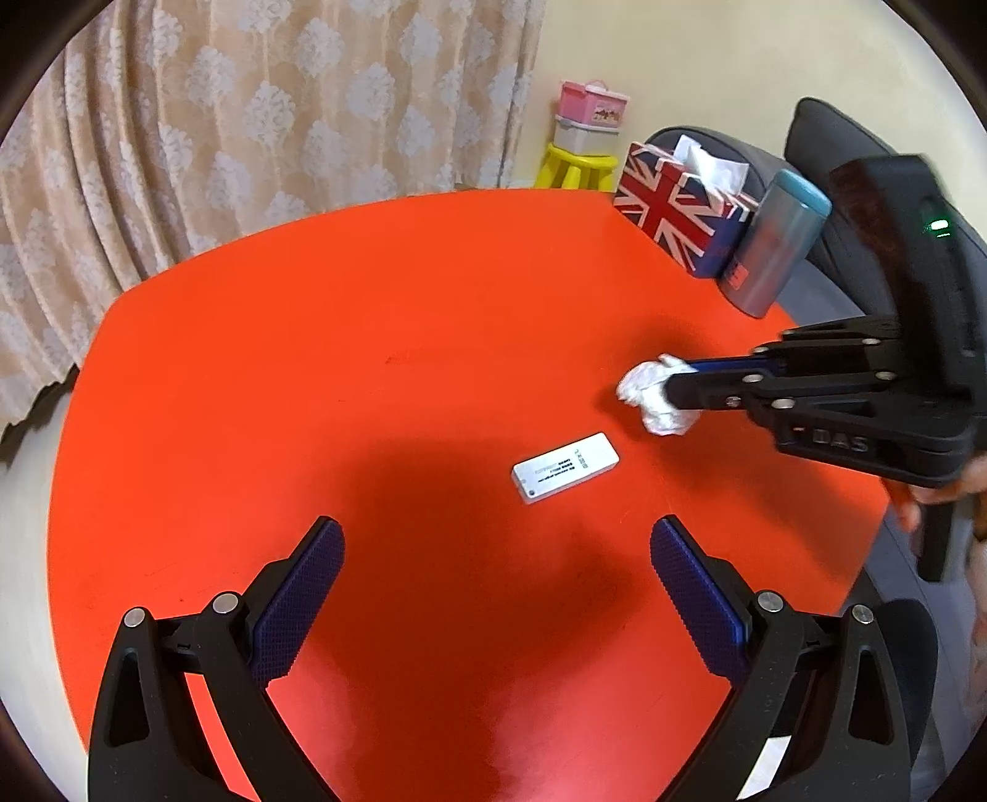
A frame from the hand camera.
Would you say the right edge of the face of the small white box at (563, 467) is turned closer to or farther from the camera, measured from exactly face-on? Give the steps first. Normal (right, down, forward): x=0.14, y=-0.52, z=-0.84
Result: Farther from the camera.
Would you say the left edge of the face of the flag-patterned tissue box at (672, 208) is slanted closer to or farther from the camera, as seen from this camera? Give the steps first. Normal (right, down, forward): x=-0.93, y=0.23, z=-0.29
Result: Farther from the camera.
